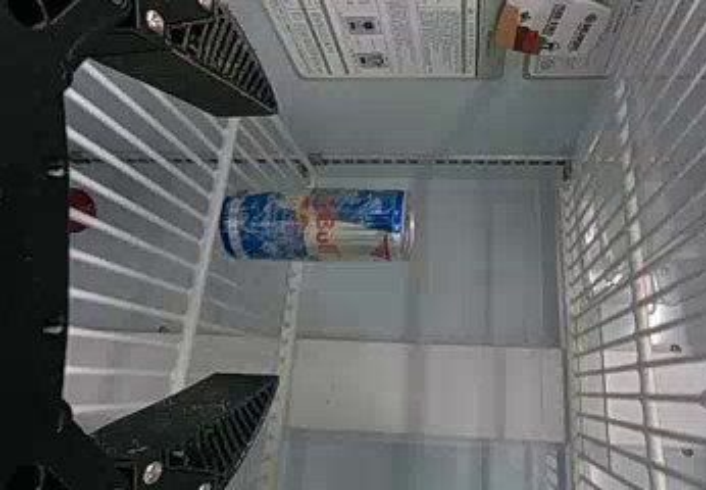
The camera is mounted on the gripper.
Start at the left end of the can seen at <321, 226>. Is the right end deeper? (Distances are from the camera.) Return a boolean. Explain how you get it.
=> Ends: right <413, 229>; left <221, 224>
Axis, left to right (right, down, forward): (0.97, 0.03, -0.23)
Result: False
